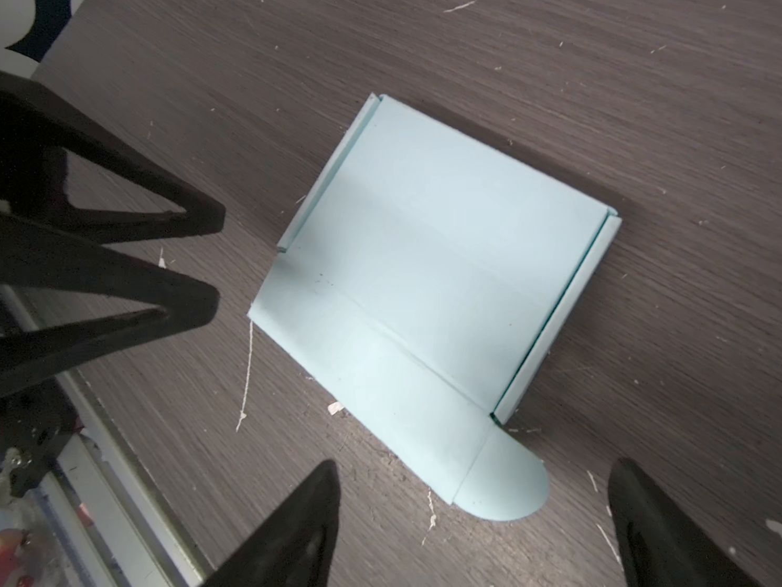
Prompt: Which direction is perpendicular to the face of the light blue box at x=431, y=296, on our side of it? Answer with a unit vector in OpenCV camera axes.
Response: [-0.45, -0.18, -0.87]

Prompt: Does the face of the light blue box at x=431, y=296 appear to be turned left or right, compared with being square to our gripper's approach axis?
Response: left

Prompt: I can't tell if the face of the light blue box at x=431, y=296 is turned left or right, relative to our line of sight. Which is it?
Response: left

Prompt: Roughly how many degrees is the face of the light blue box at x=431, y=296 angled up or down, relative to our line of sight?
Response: 11° up

